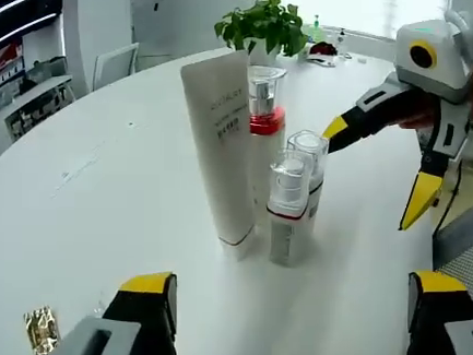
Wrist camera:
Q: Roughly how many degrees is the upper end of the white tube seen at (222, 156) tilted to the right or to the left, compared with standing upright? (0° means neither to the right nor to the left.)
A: 0 degrees.
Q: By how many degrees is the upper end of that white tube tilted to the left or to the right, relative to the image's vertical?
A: 7 degrees left.
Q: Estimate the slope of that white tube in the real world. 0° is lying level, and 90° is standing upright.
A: 88 degrees.
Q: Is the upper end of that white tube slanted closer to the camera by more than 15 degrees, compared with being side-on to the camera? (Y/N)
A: Y
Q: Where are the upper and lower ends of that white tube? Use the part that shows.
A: (215, 53) and (239, 257)
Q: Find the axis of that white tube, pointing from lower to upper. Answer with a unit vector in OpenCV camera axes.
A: x=-0.08, y=-0.79, z=-0.61
